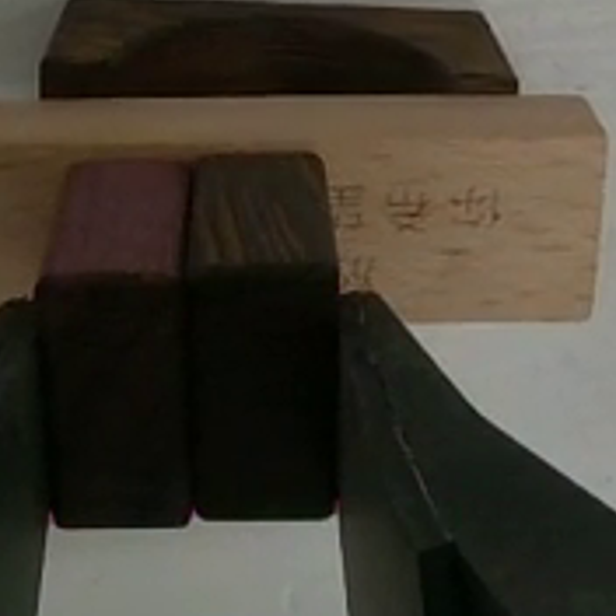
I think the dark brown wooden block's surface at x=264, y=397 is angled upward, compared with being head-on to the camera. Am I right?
Nope.
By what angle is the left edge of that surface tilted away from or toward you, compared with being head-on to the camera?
2 deg toward.
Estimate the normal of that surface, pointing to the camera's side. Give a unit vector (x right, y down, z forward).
x=0.06, y=0.45, z=-0.89
